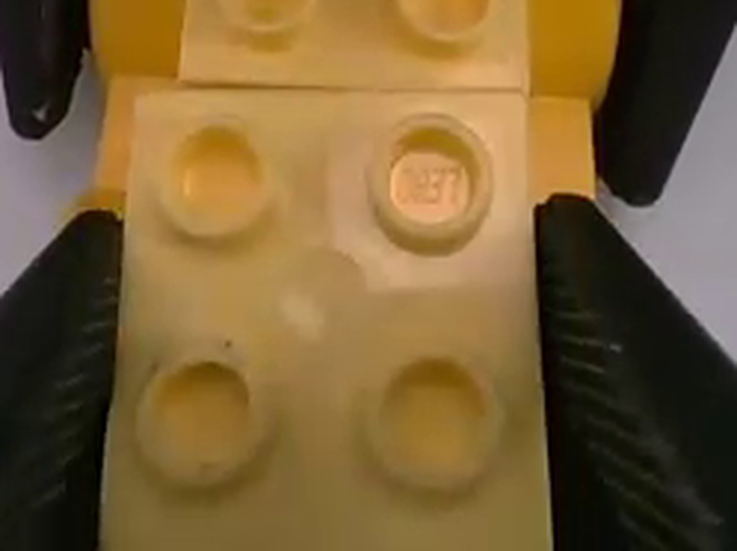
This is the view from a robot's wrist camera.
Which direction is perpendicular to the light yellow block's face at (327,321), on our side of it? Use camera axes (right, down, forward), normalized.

(0.05, -0.20, -0.98)

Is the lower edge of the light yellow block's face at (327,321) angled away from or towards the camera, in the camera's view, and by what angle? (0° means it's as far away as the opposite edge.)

10° towards

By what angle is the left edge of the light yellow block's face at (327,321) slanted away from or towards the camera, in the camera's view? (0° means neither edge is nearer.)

1° towards

